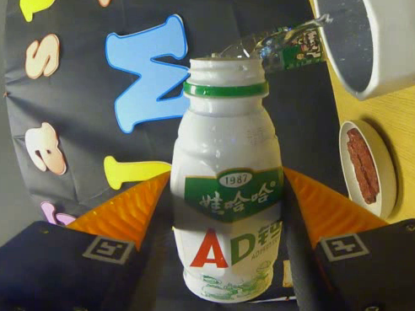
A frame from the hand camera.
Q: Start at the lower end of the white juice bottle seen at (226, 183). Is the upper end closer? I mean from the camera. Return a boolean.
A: true
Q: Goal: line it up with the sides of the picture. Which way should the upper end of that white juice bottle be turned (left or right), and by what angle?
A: turn it left by 1°
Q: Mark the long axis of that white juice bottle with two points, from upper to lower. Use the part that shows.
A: (230, 57) and (224, 302)
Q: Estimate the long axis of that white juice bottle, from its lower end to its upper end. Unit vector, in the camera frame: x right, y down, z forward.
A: (0.02, -0.97, -0.26)
